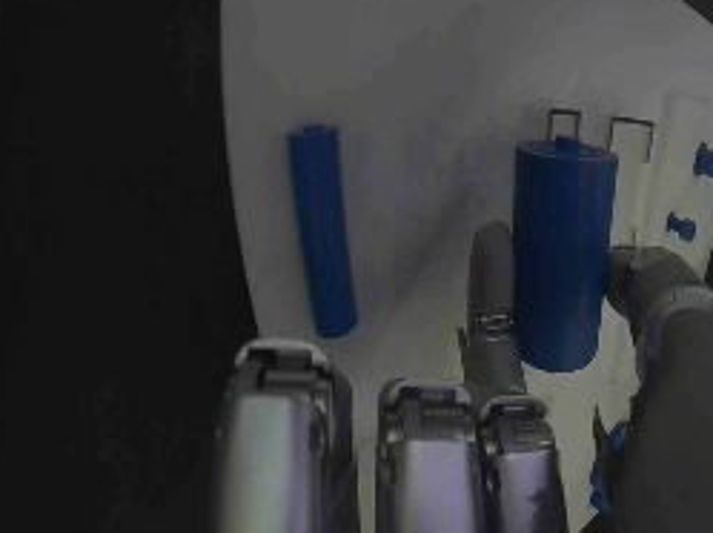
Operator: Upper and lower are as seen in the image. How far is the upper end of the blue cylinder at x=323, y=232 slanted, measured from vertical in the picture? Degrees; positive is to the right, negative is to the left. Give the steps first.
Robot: Ends: upper x=313, y=126; lower x=338, y=335
Result: -7
